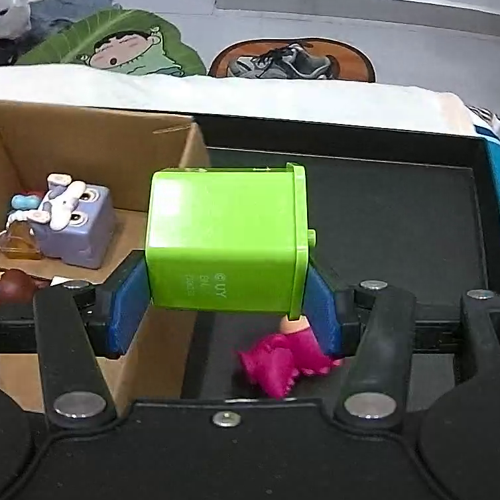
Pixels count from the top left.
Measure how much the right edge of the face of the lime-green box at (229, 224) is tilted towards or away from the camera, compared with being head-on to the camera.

6 degrees towards the camera.

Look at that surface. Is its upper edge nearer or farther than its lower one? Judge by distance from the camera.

Farther.

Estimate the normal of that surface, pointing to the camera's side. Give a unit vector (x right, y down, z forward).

(-0.06, -0.42, -0.91)

